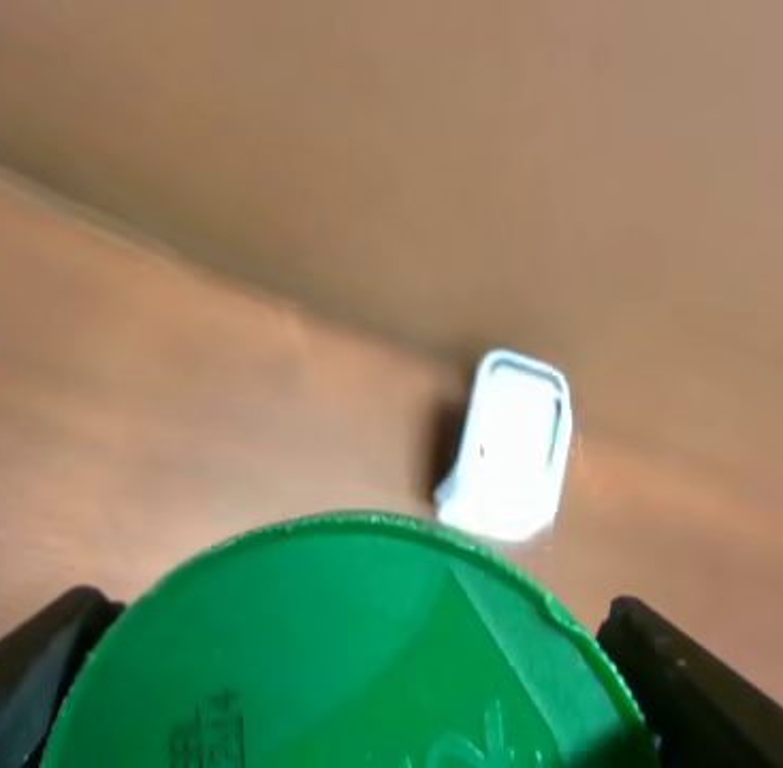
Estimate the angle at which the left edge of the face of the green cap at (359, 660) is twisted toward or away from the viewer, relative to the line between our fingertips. 3 degrees away from the viewer
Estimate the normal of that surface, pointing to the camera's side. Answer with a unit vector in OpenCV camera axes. [0.02, -0.32, -0.95]
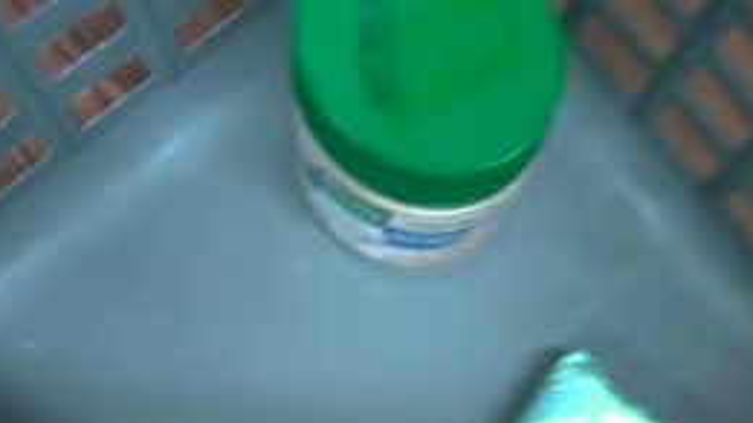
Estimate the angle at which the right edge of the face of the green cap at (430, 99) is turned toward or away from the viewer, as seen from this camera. 6 degrees away from the viewer
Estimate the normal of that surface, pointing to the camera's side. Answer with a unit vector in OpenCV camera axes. [0.04, -0.28, -0.96]
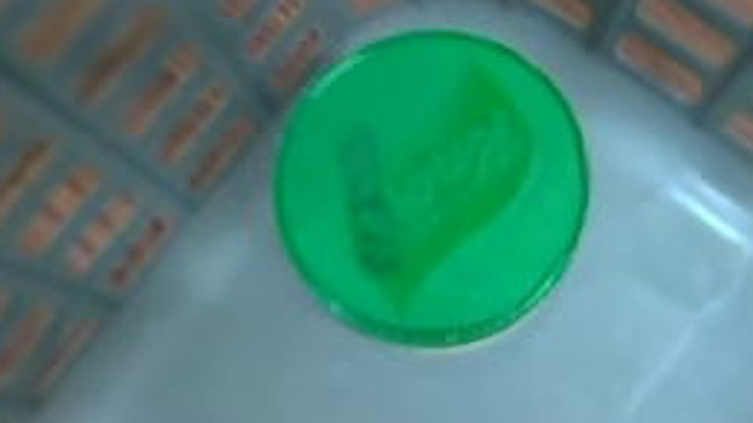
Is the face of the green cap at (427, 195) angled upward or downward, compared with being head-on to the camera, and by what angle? 13 degrees upward
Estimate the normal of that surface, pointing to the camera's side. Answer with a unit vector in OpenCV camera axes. [-0.10, -0.20, -0.98]
